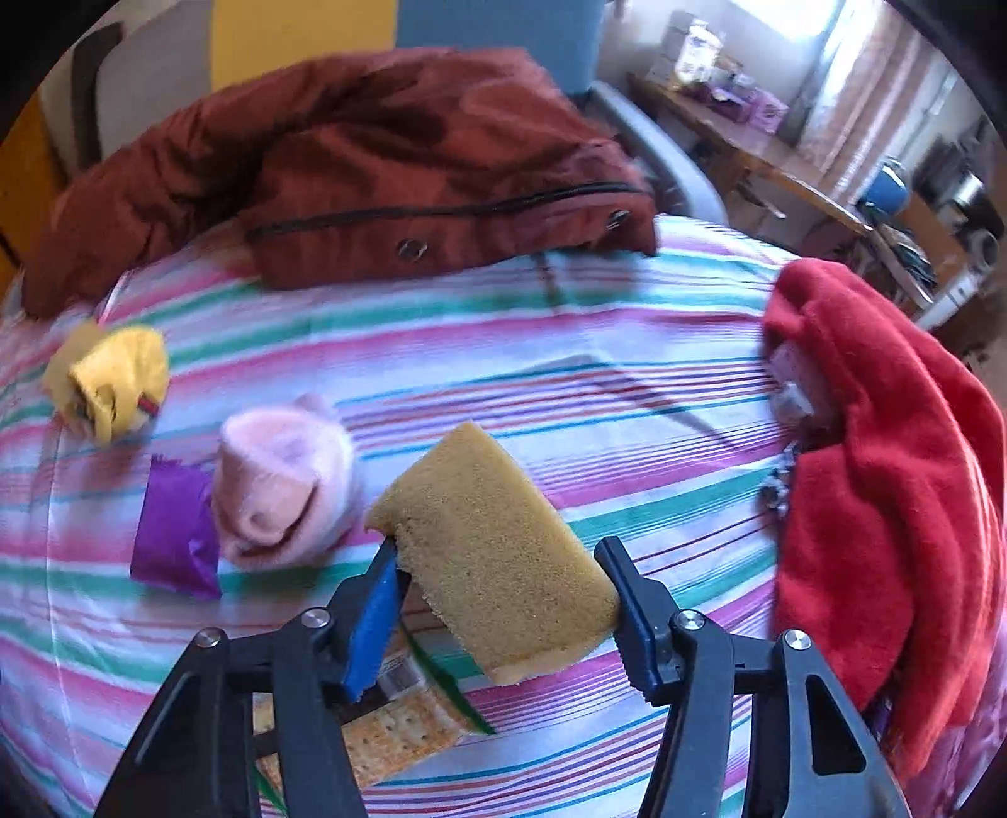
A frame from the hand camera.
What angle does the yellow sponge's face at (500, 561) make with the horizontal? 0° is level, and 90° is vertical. 16°
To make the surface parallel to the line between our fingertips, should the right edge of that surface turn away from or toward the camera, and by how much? Turn it away from the camera by 8°
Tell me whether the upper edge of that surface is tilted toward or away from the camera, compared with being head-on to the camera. Away from the camera
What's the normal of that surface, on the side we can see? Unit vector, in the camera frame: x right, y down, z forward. (-0.13, -0.52, -0.85)
